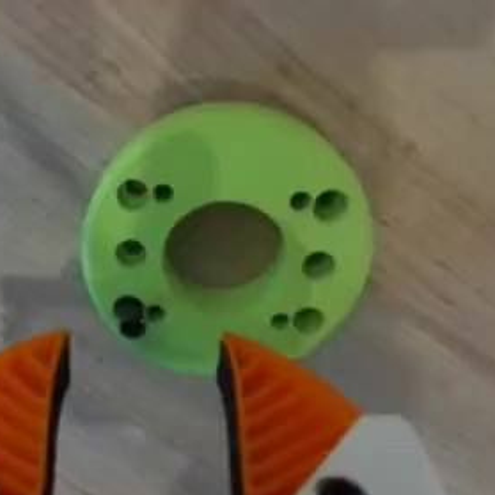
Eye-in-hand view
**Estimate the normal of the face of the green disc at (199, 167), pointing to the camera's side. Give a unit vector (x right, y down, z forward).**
(0.06, 0.35, -0.93)

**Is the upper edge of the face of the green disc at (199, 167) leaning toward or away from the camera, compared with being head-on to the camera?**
toward the camera

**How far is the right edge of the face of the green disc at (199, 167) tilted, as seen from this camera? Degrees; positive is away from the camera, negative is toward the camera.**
0

